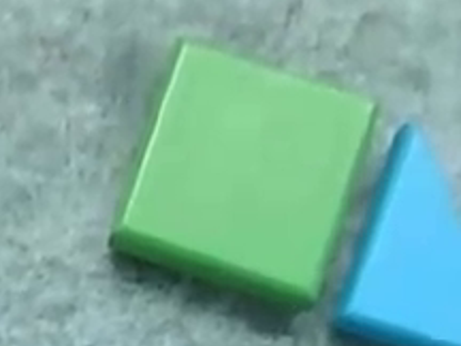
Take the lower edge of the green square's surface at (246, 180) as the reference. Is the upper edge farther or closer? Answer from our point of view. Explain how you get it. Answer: Normal (right, down, forward): [0.21, -0.43, -0.88]
Result: Farther
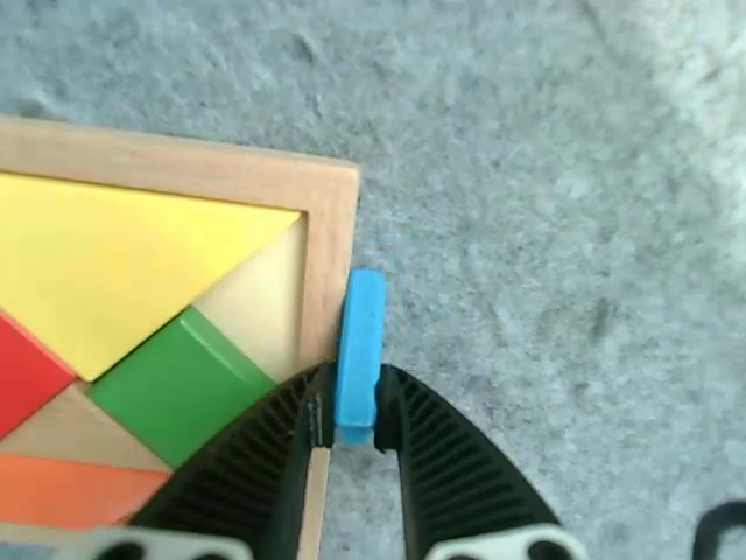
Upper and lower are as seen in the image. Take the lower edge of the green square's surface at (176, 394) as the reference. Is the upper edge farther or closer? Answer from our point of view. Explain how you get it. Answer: Normal (right, down, forward): [-0.04, 0.33, -0.94]
Result: Closer
